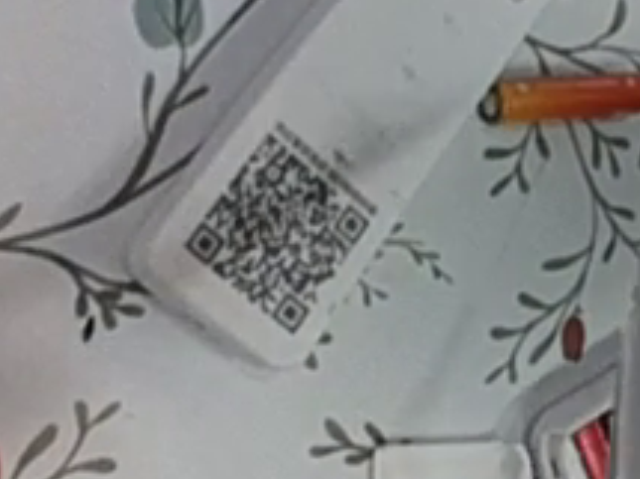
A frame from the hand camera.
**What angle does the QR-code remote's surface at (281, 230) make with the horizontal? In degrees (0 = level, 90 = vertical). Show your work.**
Normal (right, down, forward): x=0.39, y=-0.02, z=-0.92
Up: x=0.38, y=-0.03, z=-0.93
Result: 1 degree.

